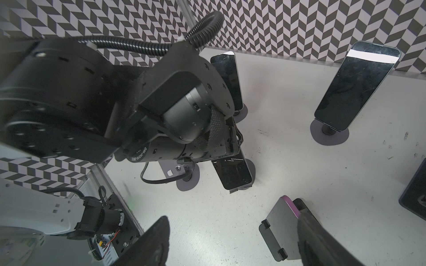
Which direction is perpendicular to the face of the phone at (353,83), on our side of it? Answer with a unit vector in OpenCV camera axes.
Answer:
x=-0.79, y=0.26, z=-0.56
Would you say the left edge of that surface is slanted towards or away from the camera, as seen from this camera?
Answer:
Away.
